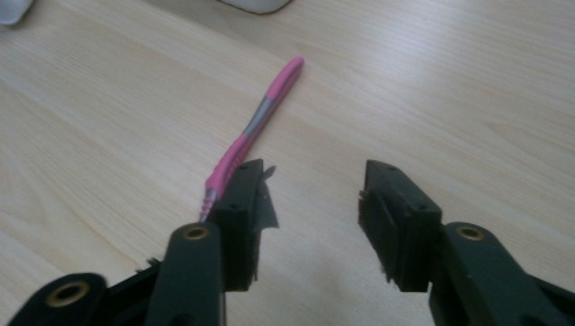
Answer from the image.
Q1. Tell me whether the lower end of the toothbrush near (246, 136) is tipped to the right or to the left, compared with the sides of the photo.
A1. left

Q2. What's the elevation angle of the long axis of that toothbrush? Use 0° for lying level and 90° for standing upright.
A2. 1°

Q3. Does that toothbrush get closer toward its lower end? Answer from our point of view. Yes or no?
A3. yes

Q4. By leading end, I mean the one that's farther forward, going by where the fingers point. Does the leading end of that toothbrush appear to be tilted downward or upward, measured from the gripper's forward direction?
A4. up

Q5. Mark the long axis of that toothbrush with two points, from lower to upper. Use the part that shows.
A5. (192, 216) and (301, 57)

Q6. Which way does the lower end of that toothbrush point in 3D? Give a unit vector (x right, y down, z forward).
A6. [-0.44, 0.78, -0.45]

